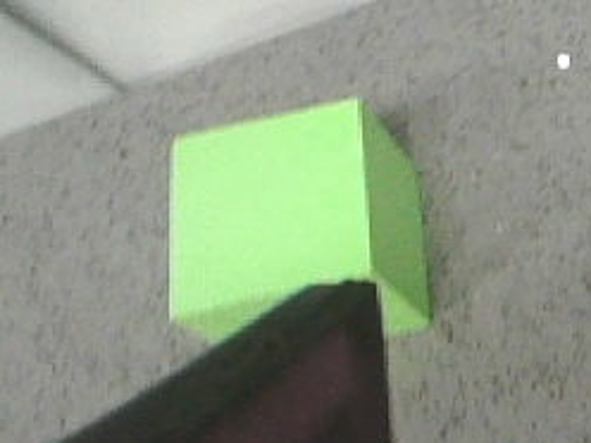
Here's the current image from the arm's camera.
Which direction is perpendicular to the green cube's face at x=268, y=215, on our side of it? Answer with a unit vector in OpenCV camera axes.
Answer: x=-0.36, y=-0.35, z=-0.86
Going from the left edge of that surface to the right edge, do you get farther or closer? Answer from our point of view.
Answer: Closer.
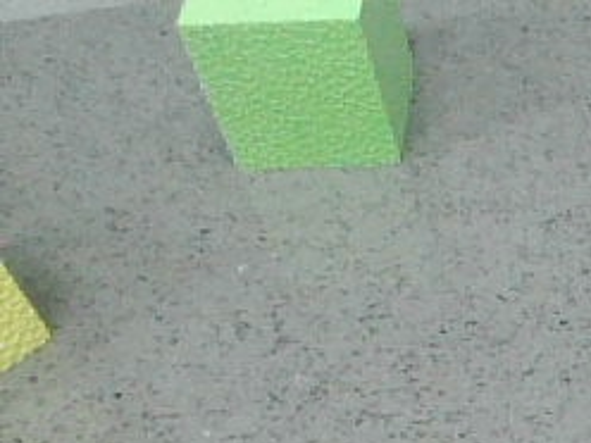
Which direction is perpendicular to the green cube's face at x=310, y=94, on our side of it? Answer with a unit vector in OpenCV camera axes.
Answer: x=-0.13, y=0.68, z=-0.72
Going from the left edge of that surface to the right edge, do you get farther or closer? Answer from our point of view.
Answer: Closer.
